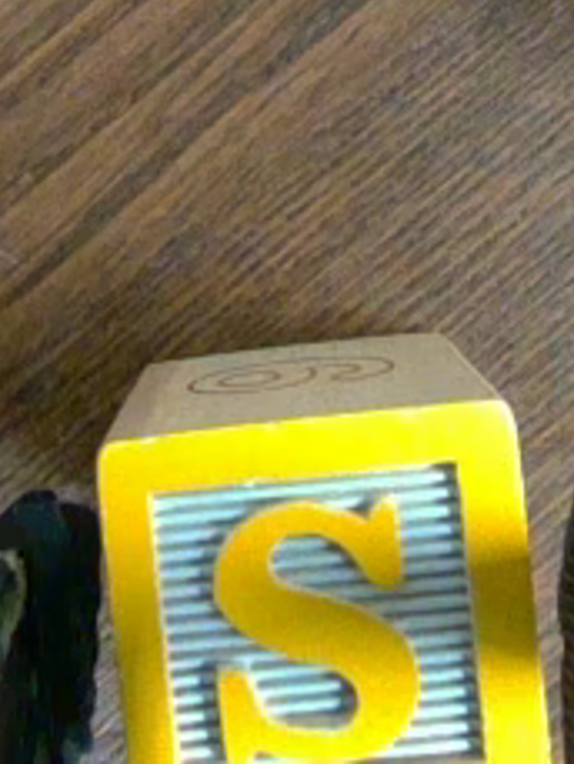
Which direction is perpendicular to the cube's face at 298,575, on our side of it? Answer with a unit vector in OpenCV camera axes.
(0.02, 0.21, -0.98)
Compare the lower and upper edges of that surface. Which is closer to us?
the upper edge
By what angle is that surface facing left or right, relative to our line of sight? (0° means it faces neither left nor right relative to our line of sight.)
2° right
